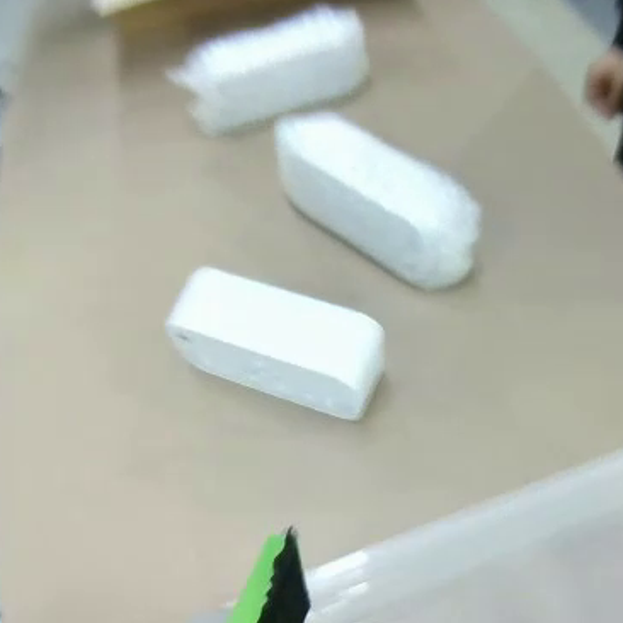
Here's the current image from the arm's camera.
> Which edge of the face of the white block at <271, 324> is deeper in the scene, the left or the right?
Left.
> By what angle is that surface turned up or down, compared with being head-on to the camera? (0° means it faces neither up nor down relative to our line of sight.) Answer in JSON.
{"direction": "up", "degrees": 32}
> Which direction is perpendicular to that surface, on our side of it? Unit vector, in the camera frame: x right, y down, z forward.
(-0.09, -0.54, -0.84)
